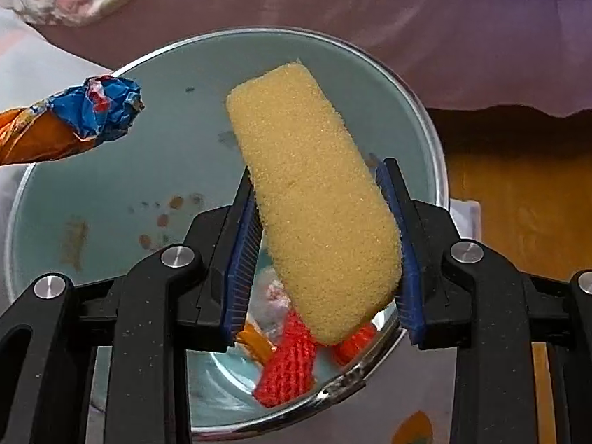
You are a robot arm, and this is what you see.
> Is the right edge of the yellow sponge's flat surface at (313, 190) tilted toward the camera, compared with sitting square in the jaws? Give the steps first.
Normal (right, down, forward): [-0.26, -0.53, -0.81]
Line between the fingertips: [1.00, 0.01, -0.04]
Result: yep
